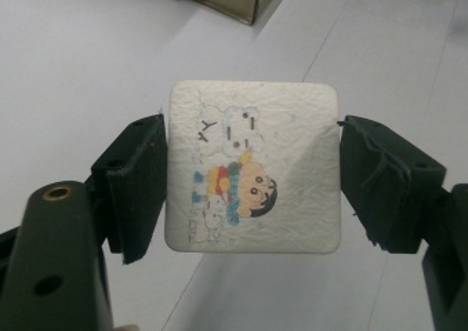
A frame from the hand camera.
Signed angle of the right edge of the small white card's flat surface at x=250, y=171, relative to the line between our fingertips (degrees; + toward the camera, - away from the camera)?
-3
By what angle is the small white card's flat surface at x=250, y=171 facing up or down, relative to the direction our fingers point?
25° up
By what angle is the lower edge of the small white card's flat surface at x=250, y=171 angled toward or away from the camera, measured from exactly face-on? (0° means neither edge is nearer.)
6° toward the camera
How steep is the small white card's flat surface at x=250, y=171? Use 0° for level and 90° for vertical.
21°
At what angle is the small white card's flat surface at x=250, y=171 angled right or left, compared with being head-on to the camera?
7° right
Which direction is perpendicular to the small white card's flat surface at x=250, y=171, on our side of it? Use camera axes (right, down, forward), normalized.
x=0.06, y=-0.12, z=-0.99
